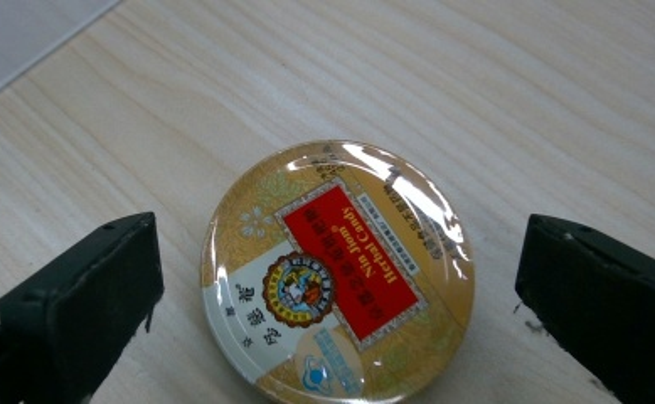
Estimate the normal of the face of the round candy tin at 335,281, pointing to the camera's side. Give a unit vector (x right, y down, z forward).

[0.08, -0.28, -0.96]

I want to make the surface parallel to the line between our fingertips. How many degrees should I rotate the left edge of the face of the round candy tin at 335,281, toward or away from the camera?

Turn it away from the camera by 1 degree.

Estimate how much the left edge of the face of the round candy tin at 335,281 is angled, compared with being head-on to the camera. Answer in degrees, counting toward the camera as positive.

6

